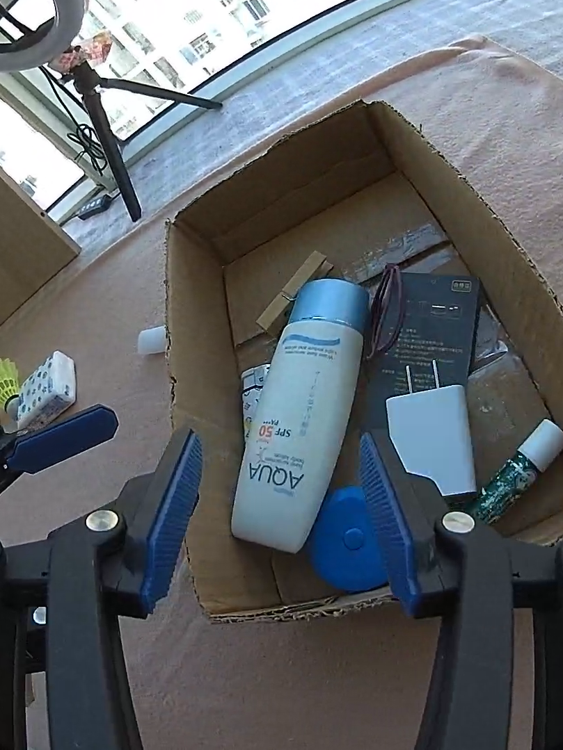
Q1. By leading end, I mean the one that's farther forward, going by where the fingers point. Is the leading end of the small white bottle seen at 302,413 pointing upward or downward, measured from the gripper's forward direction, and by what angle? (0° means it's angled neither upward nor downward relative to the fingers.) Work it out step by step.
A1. Ends: upper 338,279; lower 263,545
Axis, lower to upper (right, down, forward): (0.27, -0.89, 0.36)
Fingers: (-0.01, -0.36, 0.93)
Result: 47 degrees up

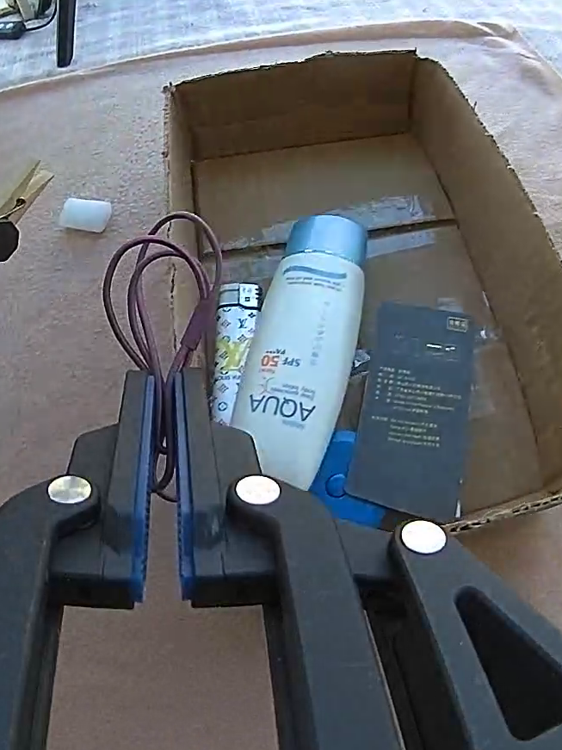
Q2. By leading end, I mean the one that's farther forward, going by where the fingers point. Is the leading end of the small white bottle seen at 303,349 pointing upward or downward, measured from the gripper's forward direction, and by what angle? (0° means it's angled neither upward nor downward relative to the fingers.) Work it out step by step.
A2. Ends: upper 330,214; lower 269,481
Axis, lower to upper (right, down, forward): (0.22, -0.87, 0.44)
Fingers: (-0.21, -0.48, 0.86)
Result: 38 degrees up

